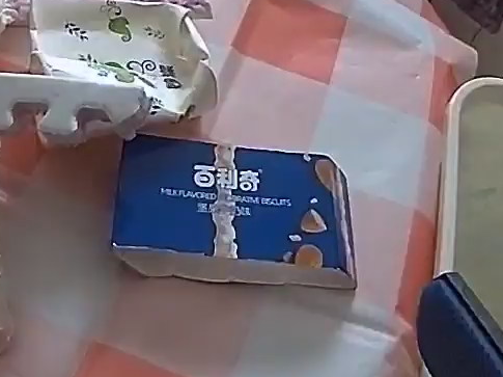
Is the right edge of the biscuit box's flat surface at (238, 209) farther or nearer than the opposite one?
farther
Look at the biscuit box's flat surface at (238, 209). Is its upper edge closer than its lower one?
nope
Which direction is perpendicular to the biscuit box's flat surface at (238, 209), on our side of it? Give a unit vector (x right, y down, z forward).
[0.21, -0.52, -0.83]
